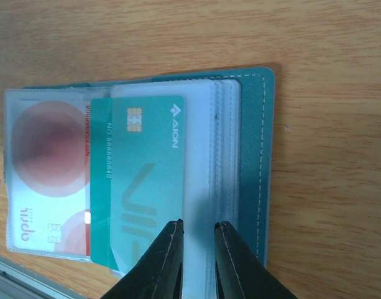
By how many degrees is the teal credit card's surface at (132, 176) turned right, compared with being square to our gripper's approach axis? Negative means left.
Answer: -27
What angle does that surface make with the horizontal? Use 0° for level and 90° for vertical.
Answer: 3°
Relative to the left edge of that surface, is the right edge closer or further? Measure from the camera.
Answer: Closer
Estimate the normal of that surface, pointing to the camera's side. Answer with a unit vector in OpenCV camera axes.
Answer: (-0.45, 0.04, -0.89)
